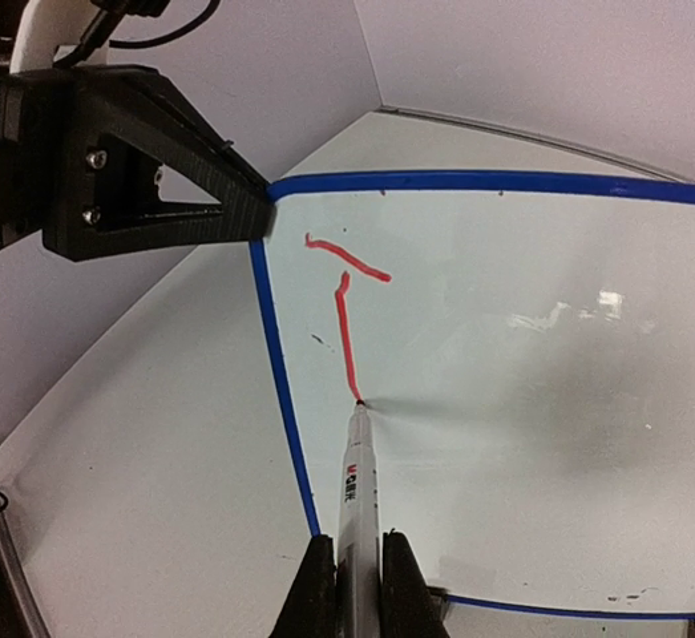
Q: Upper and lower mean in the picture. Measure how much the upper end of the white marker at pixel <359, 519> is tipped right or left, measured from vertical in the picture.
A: Right by 1°.
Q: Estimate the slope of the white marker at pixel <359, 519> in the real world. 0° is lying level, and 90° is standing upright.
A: 38°.
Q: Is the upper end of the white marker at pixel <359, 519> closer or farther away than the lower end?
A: Farther away.
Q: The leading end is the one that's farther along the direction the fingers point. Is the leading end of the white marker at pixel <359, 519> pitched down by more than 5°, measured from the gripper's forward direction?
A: Yes.
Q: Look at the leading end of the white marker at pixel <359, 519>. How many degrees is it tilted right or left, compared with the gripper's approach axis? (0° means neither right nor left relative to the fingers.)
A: Right by 1°.
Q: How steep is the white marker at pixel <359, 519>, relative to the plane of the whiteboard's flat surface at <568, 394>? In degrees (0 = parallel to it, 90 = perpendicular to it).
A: 64°.
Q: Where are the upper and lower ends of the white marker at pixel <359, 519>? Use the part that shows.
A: <362, 402> and <356, 637>
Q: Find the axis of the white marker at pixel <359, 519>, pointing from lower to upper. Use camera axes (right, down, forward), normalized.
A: x=0.04, y=-0.18, z=0.98
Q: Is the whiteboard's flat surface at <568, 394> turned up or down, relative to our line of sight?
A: Down.
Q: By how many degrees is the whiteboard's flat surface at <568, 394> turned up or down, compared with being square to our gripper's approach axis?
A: Down by 3°.
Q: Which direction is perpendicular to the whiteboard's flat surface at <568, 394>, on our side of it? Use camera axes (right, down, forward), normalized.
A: x=-0.36, y=0.46, z=-0.81
